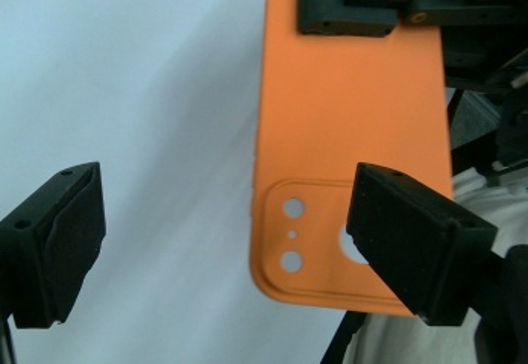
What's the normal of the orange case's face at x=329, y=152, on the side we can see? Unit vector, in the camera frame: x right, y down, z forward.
(0.11, -0.24, -0.96)
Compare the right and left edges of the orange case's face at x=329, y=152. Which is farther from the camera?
the right edge
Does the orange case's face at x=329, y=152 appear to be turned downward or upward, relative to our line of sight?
upward
